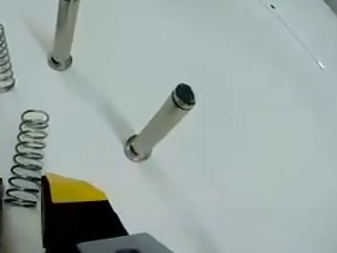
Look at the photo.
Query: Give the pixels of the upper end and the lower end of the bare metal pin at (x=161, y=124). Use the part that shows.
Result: (x=191, y=88) and (x=129, y=158)
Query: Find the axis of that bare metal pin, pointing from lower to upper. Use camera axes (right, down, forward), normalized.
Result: [0.45, -0.45, -0.78]
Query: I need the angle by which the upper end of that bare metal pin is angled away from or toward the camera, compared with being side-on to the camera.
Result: toward by 54 deg
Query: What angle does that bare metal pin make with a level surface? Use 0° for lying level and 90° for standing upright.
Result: 89 deg
